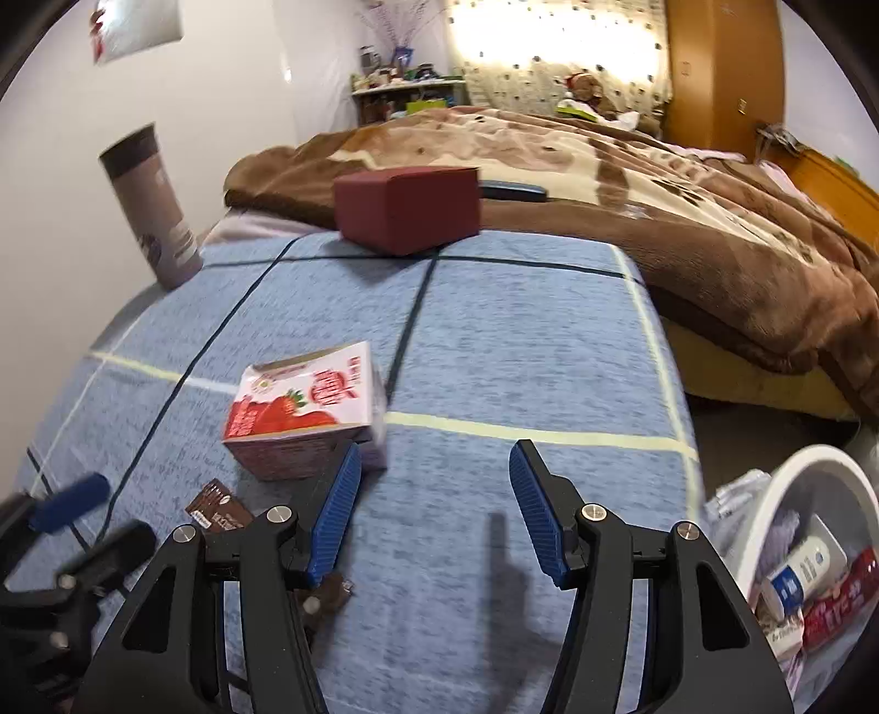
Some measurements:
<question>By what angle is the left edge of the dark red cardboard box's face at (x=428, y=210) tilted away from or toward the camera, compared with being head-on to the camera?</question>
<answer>39° toward</answer>
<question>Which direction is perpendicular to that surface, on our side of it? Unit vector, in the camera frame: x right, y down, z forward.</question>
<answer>(0.65, 0.42, -0.64)</answer>
